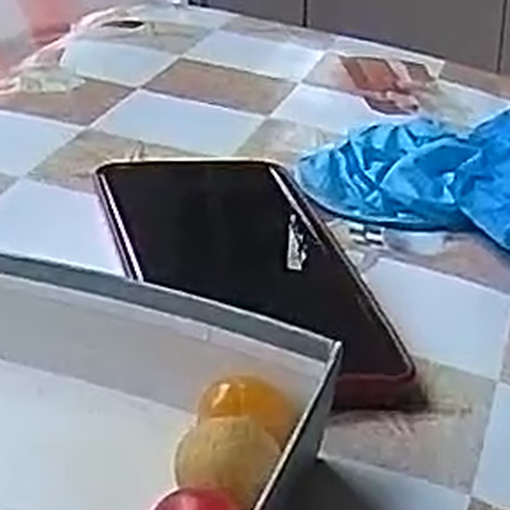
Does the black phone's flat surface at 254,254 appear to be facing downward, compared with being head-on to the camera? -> no
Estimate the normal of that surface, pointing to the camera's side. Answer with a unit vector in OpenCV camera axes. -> x=0.06, y=-0.89, z=-0.45
